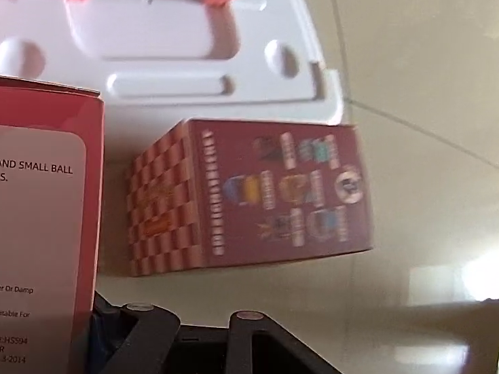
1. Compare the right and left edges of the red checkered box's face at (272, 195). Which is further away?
Right.
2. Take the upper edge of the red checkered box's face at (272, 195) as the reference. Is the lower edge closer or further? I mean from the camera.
Closer.
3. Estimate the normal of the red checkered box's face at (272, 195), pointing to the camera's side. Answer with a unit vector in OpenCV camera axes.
[0.54, -0.20, -0.82]
